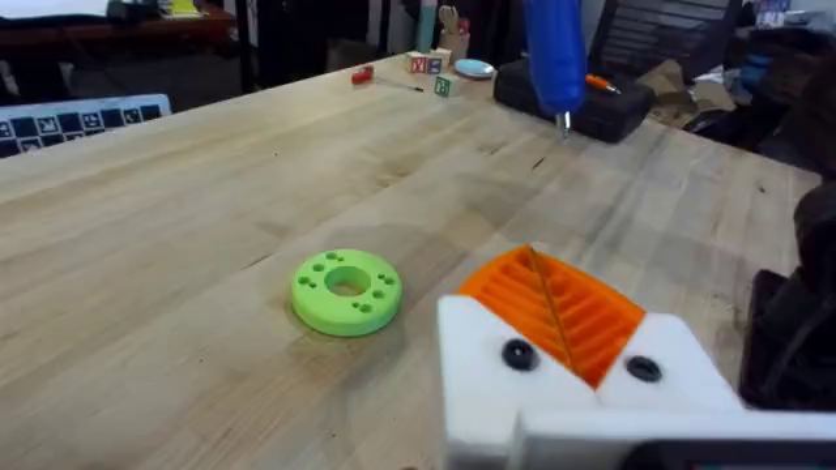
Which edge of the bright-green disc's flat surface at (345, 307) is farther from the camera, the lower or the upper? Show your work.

Normal (right, down, forward): [0.13, -0.80, -0.59]
Result: The upper edge.

